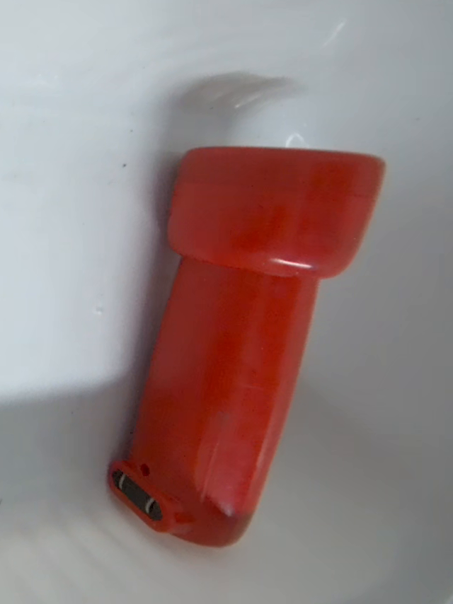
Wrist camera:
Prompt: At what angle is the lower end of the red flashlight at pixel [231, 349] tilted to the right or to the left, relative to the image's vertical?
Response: 17 degrees to the left

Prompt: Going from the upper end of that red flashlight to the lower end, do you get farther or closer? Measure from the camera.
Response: farther

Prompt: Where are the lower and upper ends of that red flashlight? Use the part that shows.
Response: [172, 538] and [292, 148]

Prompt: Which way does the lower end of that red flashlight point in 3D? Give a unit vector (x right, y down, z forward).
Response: [-0.25, 0.97, 0.07]

